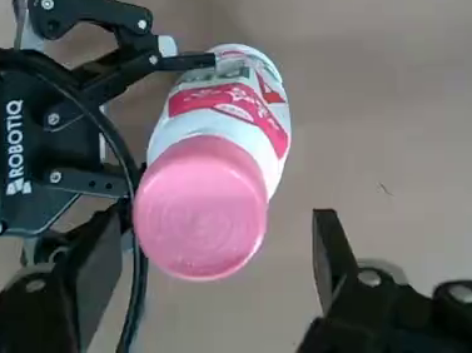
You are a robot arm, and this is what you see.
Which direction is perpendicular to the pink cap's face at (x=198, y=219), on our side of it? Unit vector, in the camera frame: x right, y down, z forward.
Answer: x=-0.06, y=0.29, z=-0.95
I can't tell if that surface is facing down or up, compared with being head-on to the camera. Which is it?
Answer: Down
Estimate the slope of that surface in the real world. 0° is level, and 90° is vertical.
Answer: 7°
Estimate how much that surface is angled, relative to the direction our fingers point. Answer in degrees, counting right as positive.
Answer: -2
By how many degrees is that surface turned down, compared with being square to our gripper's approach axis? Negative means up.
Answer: -4
